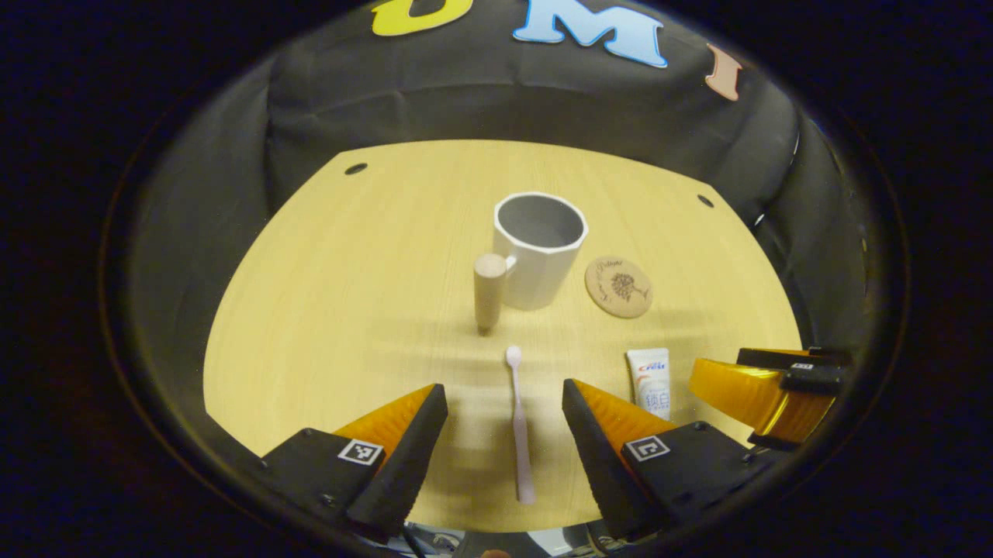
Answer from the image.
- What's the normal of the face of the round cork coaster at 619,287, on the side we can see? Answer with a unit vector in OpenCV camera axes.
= (0.03, -0.55, -0.84)
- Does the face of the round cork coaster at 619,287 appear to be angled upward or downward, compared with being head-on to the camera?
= Up
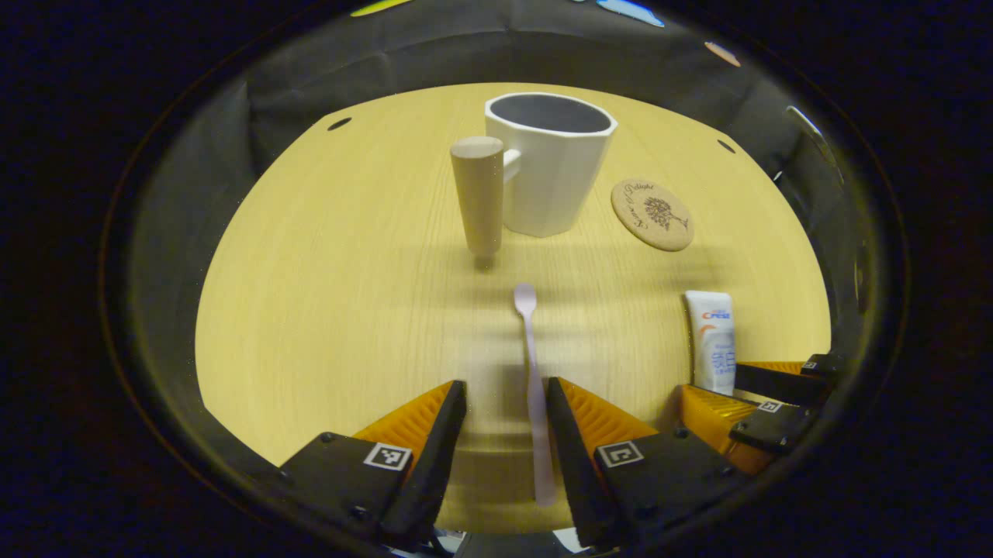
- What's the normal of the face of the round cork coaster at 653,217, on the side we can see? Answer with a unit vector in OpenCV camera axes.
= (-0.04, -0.37, -0.93)
